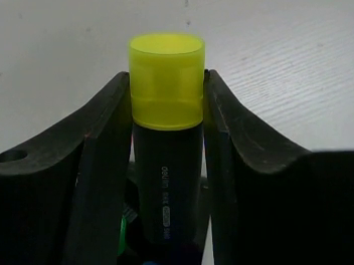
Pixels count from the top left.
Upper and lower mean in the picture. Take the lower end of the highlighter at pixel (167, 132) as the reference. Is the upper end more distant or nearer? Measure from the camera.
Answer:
Nearer.
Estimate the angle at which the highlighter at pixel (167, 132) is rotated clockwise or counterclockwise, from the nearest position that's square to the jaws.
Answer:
2 deg counterclockwise.
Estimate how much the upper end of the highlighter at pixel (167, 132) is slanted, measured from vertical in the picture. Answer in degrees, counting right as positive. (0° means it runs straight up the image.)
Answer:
-3
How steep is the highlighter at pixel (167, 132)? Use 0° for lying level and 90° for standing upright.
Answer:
41 deg.
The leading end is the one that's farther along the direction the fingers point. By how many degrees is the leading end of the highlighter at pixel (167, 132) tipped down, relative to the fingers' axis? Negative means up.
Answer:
-56
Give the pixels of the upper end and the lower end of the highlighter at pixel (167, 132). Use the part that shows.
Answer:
(161, 33) and (173, 244)
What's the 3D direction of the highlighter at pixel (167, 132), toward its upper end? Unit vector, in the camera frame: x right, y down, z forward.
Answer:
[-0.05, -0.86, -0.51]
